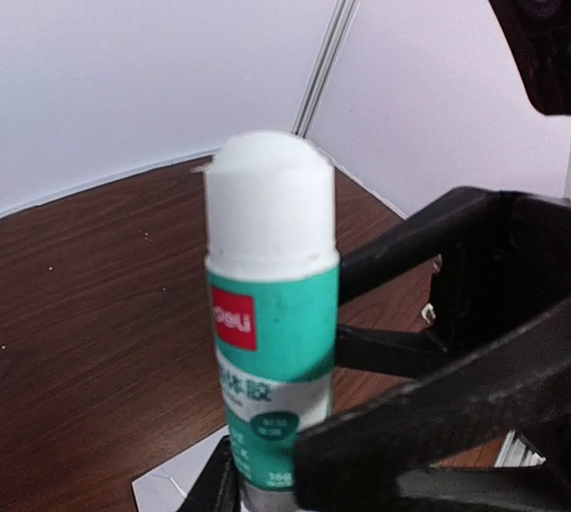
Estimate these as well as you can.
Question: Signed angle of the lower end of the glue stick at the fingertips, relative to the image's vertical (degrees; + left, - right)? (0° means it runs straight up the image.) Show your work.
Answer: Ends: lower (270, 511); upper (276, 131)
Result: 1

